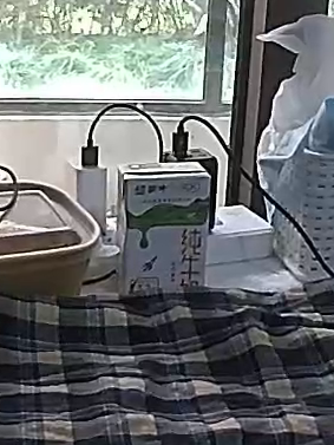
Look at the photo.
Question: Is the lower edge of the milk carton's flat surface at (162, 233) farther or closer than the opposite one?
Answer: farther

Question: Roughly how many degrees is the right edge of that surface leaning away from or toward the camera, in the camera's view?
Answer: 6° away from the camera

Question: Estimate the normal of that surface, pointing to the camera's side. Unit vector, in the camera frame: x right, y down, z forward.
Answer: (0.11, 0.34, -0.93)

